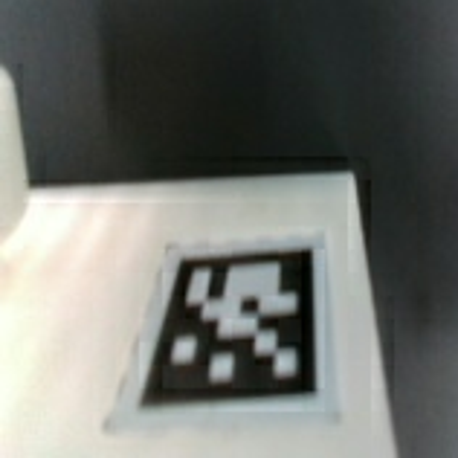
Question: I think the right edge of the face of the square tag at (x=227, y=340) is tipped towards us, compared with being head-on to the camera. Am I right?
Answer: yes

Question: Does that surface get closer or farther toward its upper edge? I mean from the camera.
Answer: farther

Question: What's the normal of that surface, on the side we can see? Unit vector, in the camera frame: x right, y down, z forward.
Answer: (-0.11, -0.87, -0.48)

